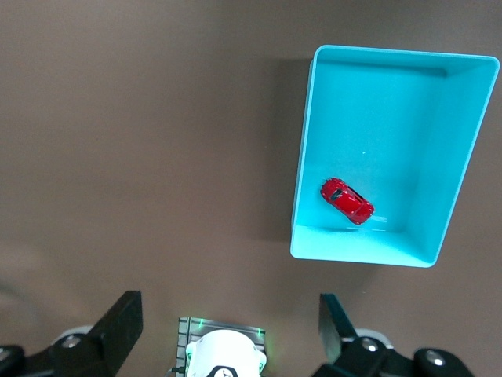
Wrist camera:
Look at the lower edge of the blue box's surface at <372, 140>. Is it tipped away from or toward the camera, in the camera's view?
Away.
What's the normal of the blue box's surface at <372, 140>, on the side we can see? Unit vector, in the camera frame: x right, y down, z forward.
(-0.05, 0.33, -0.94)
